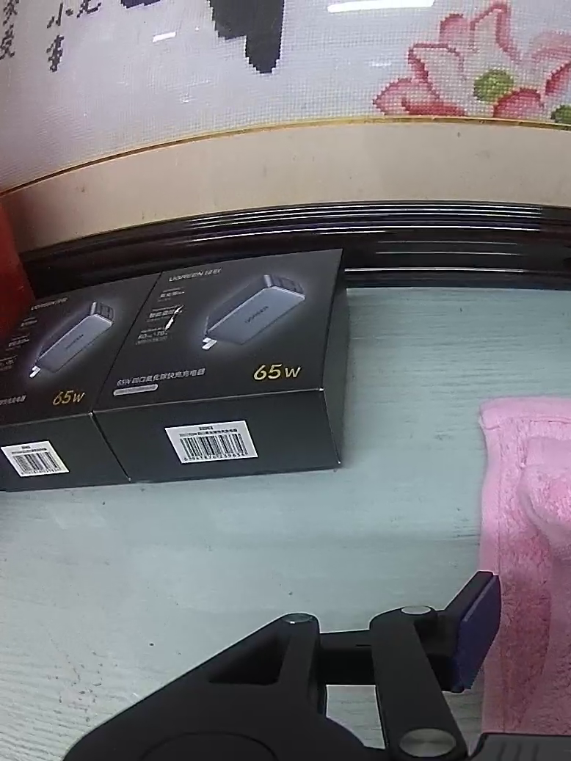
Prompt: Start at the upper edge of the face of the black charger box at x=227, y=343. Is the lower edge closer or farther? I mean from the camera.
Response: Closer

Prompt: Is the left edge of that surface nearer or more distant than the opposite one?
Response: More distant

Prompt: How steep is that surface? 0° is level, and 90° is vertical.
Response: 1 deg

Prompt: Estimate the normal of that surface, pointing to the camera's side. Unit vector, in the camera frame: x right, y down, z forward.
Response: x=-0.21, y=-0.72, z=-0.66

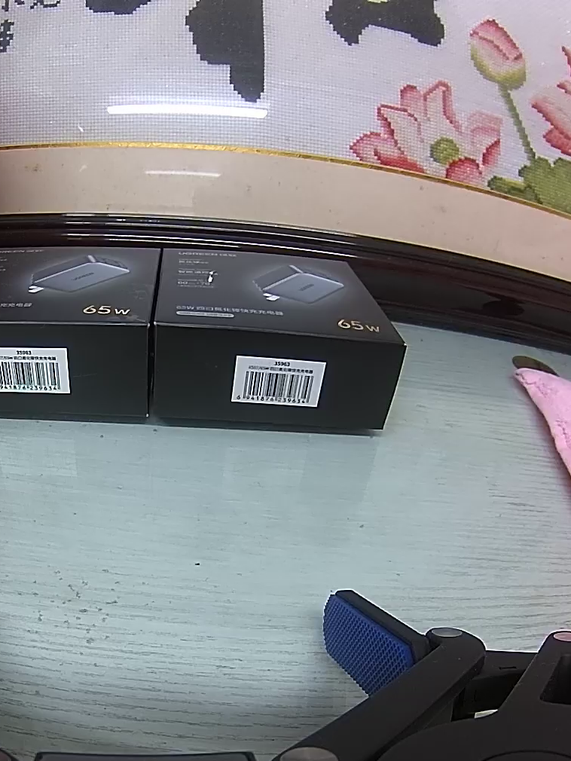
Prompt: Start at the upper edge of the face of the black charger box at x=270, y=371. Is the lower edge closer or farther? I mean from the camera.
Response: Farther

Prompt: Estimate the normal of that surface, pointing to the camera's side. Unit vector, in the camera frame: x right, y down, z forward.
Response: x=0.14, y=0.48, z=-0.87

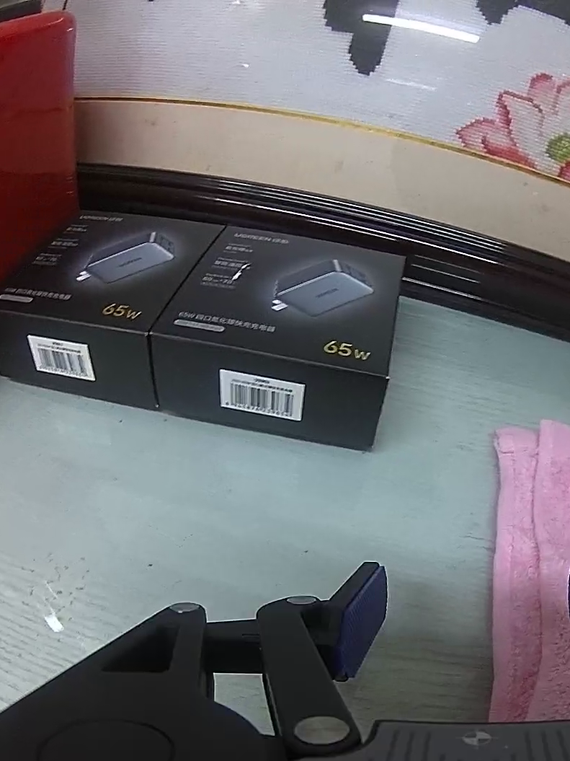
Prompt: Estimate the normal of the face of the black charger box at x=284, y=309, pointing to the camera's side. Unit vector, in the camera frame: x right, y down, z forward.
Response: x=0.05, y=-0.73, z=-0.69

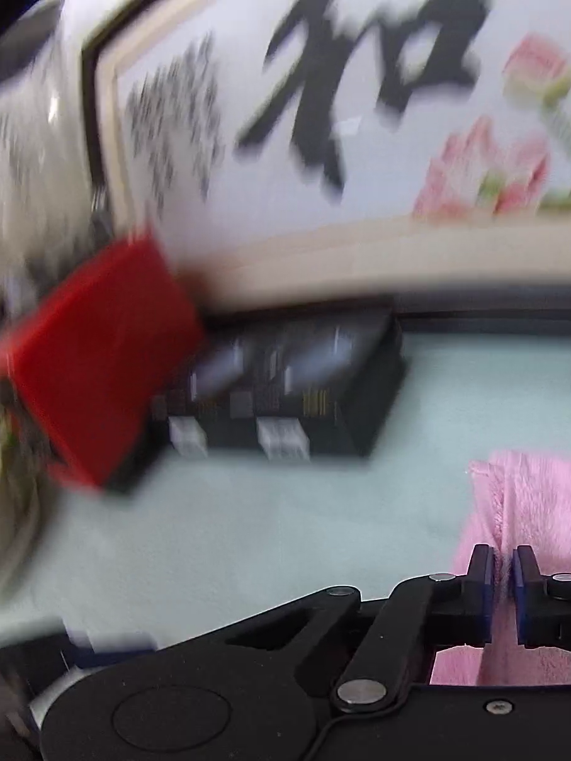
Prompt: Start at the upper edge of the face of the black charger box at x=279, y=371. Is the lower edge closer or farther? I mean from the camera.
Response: Closer

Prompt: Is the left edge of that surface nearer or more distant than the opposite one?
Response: More distant

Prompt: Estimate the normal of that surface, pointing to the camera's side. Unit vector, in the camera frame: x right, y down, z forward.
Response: x=-0.43, y=-0.76, z=-0.48

